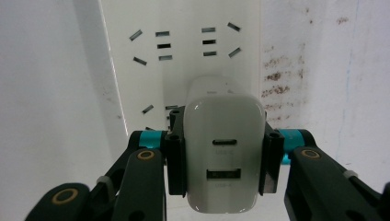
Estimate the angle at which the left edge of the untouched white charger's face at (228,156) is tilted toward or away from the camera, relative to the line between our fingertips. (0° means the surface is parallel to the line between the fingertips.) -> 2° toward.
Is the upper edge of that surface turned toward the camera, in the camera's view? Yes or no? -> Yes.
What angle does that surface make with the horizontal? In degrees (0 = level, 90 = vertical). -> 3°.
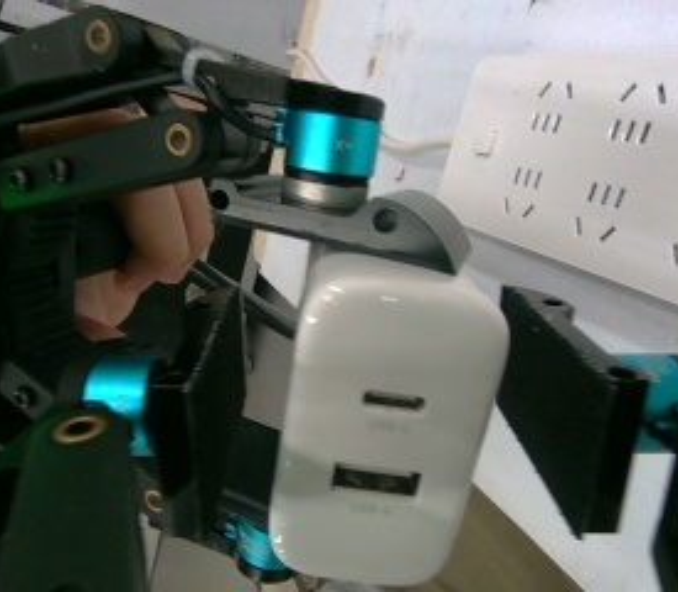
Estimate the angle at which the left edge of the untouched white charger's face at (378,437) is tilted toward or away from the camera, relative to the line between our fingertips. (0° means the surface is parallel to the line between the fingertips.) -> 5° away.
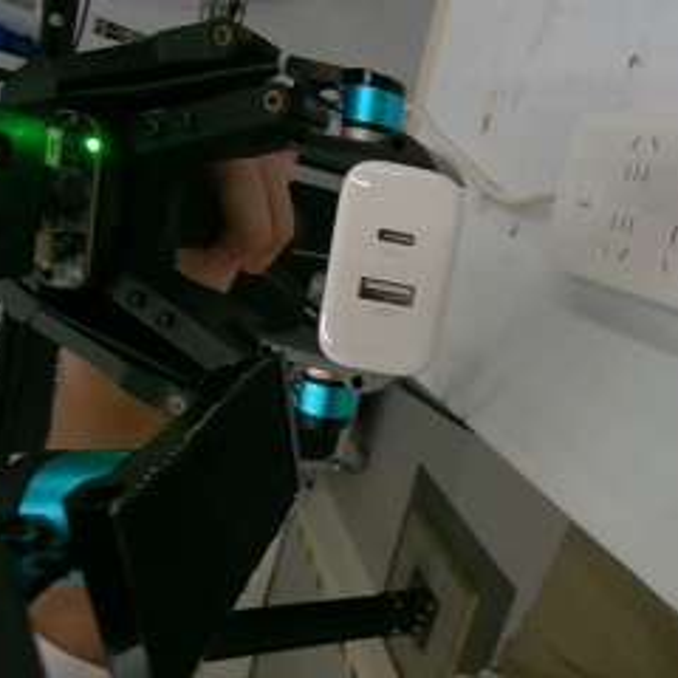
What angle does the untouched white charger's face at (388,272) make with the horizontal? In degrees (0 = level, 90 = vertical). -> 64°.
